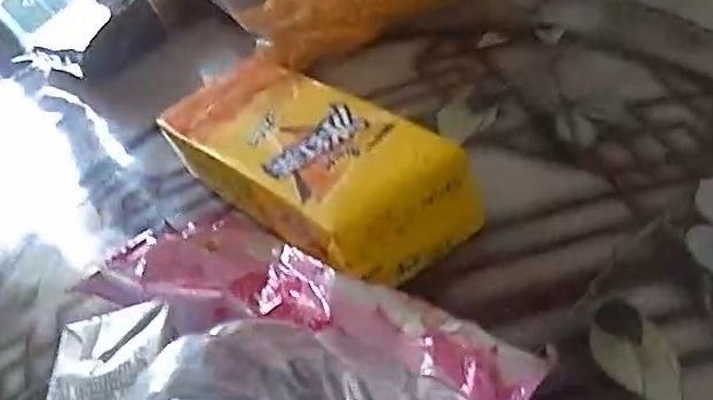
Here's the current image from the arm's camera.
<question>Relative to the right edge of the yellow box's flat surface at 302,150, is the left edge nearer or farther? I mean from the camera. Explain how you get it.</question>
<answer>Normal (right, down, forward): (-0.29, -0.73, -0.62)
Result: farther</answer>
